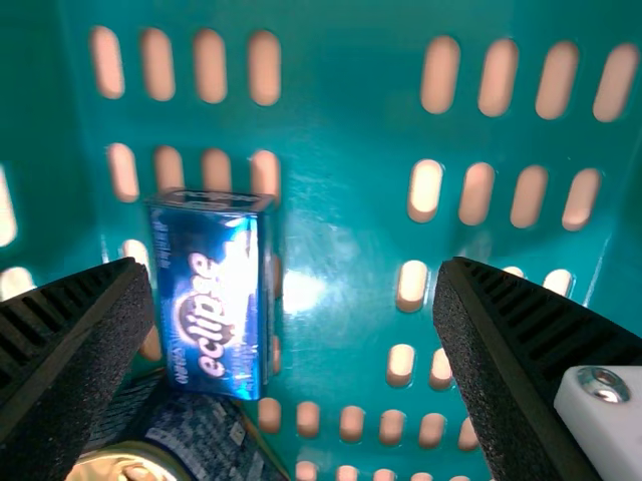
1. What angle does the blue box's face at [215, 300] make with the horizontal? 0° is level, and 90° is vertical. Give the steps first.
Normal (right, down, forward): x=-0.10, y=0.36, z=-0.93
Up: x=-0.07, y=0.36, z=-0.93
Result: 2 degrees
